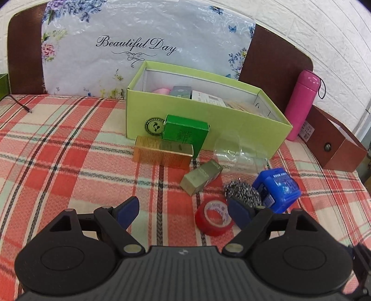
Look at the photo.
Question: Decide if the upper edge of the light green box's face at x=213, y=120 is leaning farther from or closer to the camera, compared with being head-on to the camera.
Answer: closer to the camera

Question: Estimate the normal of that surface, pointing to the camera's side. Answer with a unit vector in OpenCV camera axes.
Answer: x=0.03, y=0.69, z=-0.72

